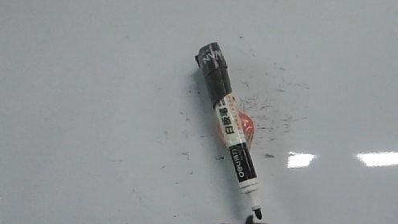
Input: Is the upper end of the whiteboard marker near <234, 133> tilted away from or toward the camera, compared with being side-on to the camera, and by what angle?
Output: away from the camera by 7 degrees
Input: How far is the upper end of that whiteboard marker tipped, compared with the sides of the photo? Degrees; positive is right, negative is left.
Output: -17
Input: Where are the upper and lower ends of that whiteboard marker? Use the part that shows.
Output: <207, 44> and <259, 219>
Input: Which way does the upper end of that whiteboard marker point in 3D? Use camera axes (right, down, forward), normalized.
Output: x=-0.27, y=-0.94, z=0.20
